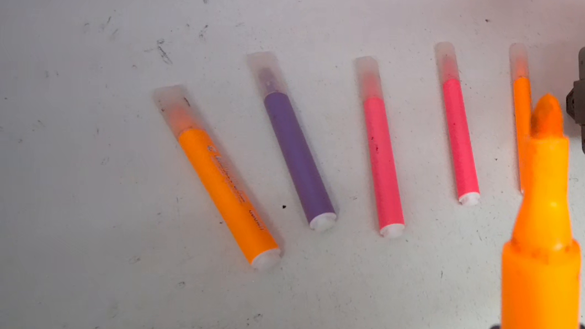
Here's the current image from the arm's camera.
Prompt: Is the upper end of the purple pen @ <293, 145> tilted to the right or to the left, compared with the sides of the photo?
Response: to the left

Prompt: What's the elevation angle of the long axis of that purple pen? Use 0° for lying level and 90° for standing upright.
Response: 2°

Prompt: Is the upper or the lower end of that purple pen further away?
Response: the upper end

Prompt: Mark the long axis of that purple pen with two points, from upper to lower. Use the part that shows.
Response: <258, 53> and <326, 230>

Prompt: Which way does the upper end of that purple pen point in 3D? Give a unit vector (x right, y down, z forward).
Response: [-0.28, -0.81, 0.52]

